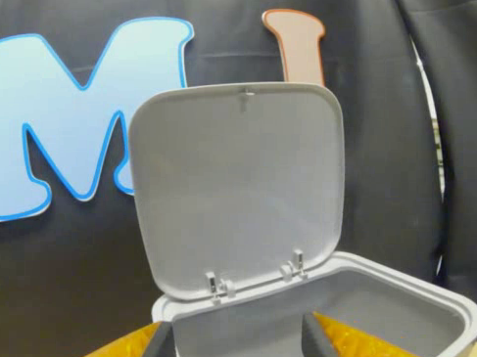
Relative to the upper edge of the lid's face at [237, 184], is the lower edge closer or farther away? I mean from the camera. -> farther away
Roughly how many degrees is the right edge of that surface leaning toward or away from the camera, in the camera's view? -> 20° away from the camera
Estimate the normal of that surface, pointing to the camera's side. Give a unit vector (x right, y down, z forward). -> (0.34, 0.17, -0.92)
